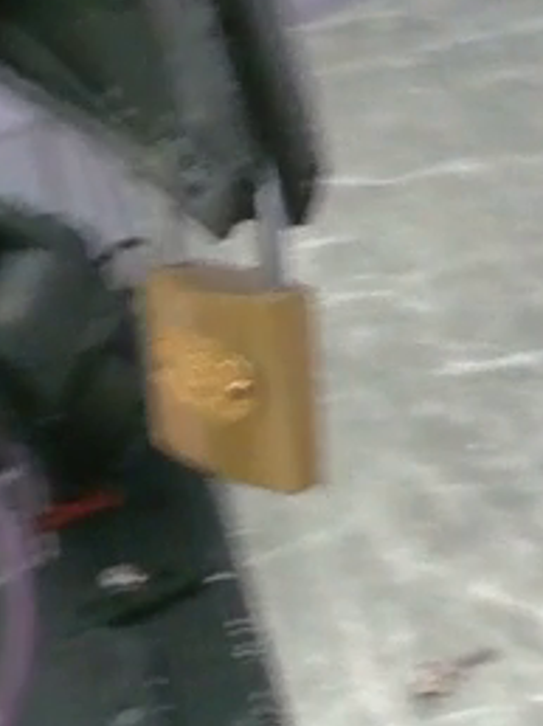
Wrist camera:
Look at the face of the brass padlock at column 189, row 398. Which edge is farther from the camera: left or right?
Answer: Left.
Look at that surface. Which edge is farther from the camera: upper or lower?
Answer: Lower.
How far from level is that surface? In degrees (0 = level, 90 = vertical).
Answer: 54°.
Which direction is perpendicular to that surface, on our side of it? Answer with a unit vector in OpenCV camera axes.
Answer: x=-0.66, y=0.26, z=-0.70
